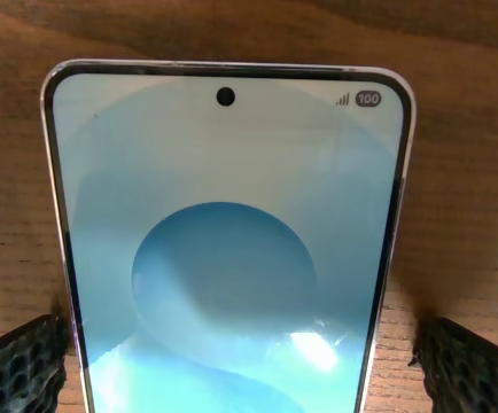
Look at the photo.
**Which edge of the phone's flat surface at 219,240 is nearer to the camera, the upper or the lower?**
The upper edge

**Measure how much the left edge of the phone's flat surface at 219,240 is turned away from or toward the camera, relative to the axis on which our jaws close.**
0 degrees

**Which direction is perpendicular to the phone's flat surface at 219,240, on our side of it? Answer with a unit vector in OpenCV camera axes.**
(0.02, 0.30, -0.95)

